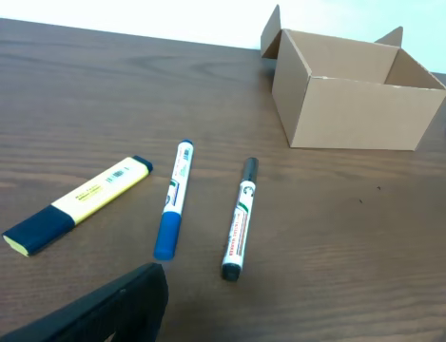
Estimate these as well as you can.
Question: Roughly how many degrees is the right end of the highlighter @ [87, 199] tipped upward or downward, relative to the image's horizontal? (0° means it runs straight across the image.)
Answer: 33° upward

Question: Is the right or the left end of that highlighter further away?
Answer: The right end

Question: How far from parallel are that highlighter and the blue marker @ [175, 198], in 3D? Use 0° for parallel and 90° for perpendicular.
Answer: 32°

